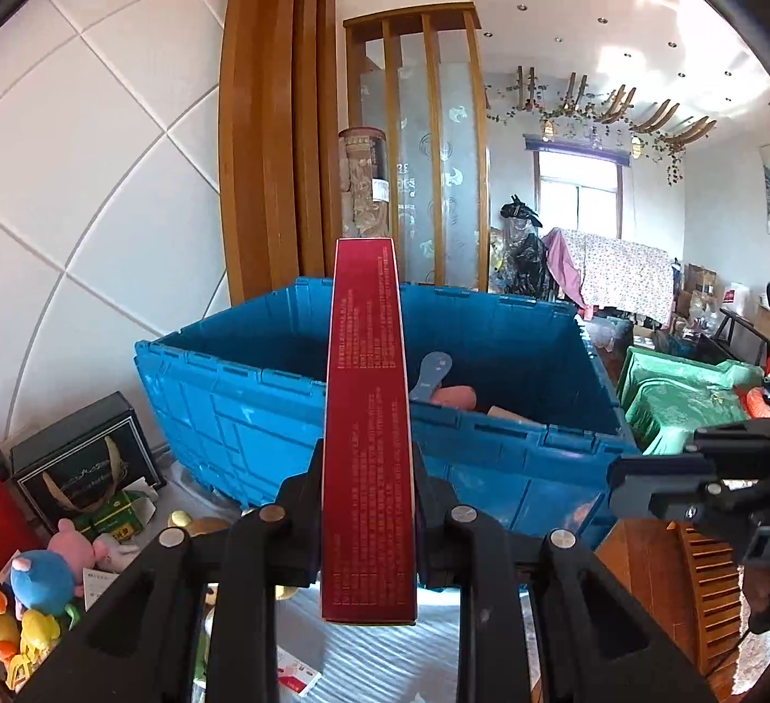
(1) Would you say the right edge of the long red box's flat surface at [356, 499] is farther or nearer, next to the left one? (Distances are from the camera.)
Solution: nearer
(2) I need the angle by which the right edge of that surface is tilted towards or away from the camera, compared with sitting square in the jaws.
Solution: towards by 8°
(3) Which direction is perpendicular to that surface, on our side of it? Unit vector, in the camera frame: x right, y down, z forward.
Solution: [-0.08, -0.54, -0.84]
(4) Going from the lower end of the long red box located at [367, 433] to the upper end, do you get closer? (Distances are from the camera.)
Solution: no
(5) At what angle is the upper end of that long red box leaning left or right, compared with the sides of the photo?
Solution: 0°
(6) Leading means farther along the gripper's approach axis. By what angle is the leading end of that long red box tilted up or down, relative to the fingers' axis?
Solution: up by 44°
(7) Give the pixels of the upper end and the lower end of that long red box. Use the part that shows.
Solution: [366, 238] and [366, 625]
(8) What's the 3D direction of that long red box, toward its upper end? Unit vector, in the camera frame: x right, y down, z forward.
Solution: [-0.03, -0.84, 0.54]
